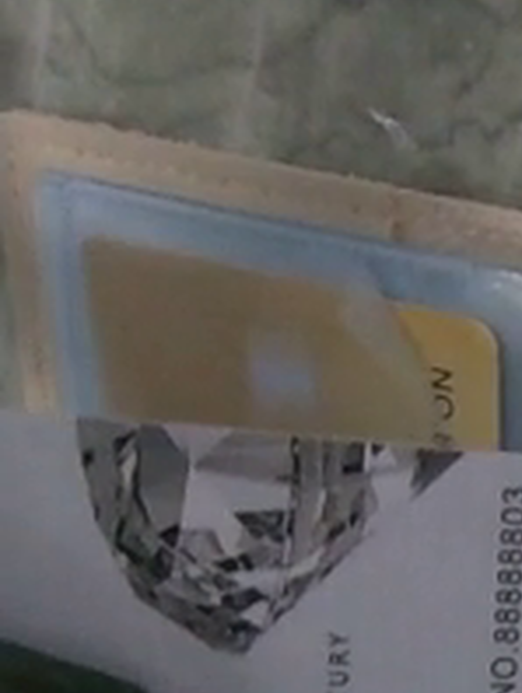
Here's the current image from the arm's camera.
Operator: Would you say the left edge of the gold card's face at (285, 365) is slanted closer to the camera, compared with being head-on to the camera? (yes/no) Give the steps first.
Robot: Normal (right, down, forward): [-0.72, 0.02, -0.69]
Result: No
